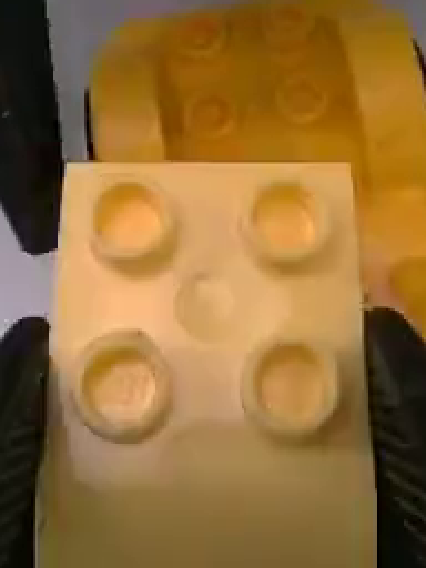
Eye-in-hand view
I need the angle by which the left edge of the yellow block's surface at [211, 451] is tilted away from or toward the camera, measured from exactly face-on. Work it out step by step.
Normal (right, down, forward): (-0.01, -0.13, -0.99)
Result: away by 1 deg
